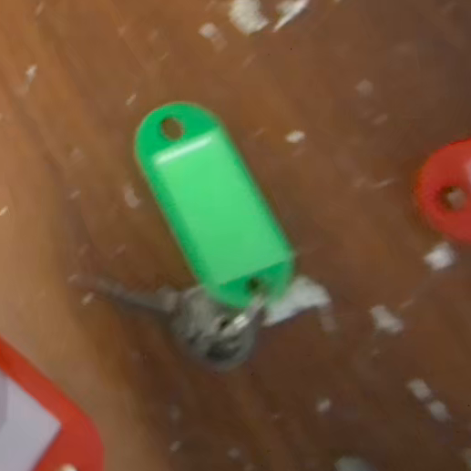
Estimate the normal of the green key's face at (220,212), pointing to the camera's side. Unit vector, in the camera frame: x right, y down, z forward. [0.18, -0.10, -0.98]
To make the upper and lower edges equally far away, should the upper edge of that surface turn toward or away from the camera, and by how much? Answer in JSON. {"turn": "toward", "degrees": 7}
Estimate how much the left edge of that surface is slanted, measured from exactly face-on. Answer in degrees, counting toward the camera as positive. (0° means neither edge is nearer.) 10
